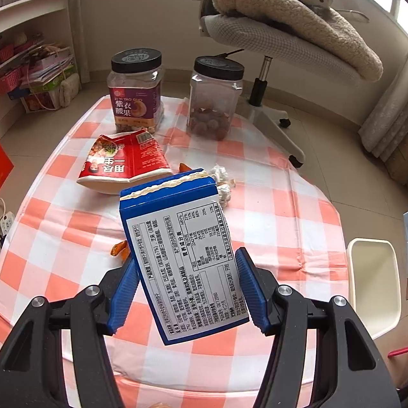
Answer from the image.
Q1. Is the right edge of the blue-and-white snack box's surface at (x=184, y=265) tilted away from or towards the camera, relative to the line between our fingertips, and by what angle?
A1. 3 degrees away

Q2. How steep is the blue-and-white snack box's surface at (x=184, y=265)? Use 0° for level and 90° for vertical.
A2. 25 degrees

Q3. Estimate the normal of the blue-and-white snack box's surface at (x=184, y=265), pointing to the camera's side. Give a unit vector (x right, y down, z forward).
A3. x=0.14, y=-0.11, z=-0.98

